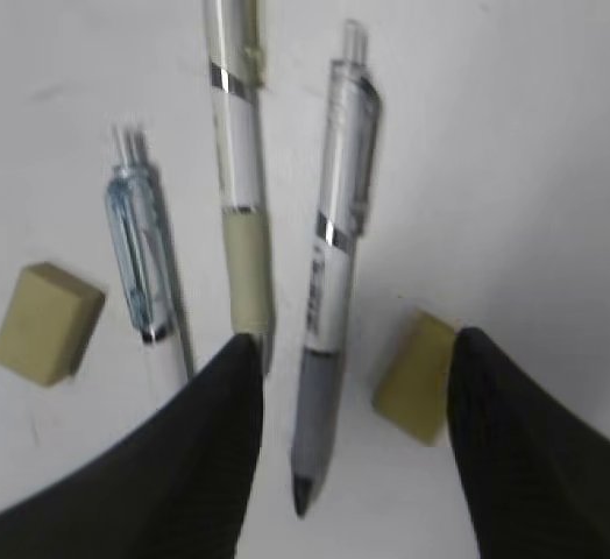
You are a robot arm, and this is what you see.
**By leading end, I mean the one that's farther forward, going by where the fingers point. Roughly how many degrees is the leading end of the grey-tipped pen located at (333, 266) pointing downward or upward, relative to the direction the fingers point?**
74° up

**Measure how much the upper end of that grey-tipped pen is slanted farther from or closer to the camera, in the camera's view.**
11° closer

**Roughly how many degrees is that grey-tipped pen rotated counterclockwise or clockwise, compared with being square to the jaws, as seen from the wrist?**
7° CW

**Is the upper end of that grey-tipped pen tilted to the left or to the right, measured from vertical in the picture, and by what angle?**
7° right

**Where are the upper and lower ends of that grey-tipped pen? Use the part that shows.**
(362, 21) and (304, 517)

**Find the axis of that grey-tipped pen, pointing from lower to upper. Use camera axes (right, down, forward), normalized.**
[0.10, -0.98, -0.19]

